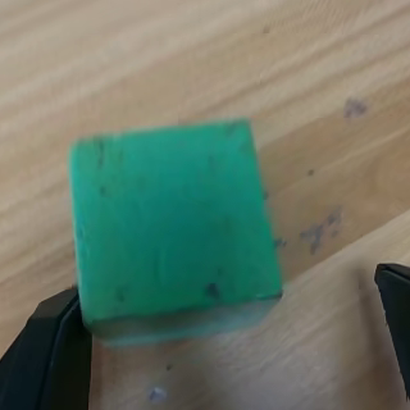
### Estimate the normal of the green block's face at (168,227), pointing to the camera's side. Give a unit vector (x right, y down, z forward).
(0.03, -0.38, -0.92)

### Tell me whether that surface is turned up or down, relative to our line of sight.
up

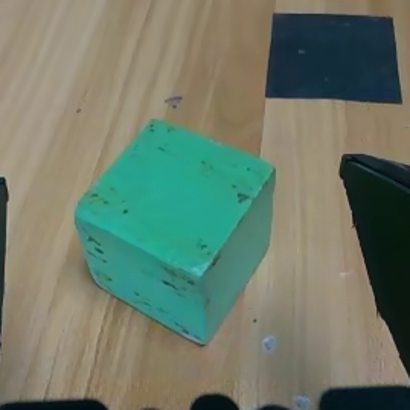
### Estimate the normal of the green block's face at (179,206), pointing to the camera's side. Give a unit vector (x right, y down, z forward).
(-0.01, -0.61, -0.79)

